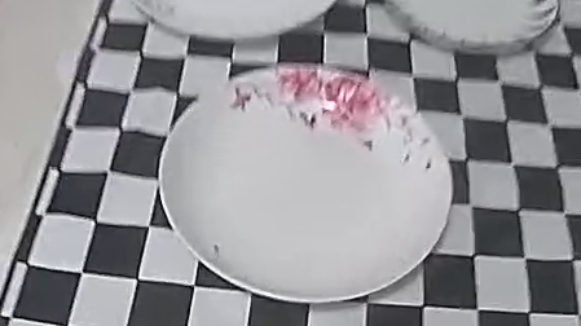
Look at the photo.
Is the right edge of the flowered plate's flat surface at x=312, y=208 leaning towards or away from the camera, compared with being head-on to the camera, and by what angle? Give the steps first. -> Normal (right, down, forward): x=0.06, y=-0.65, z=-0.76
Result: away from the camera by 6°
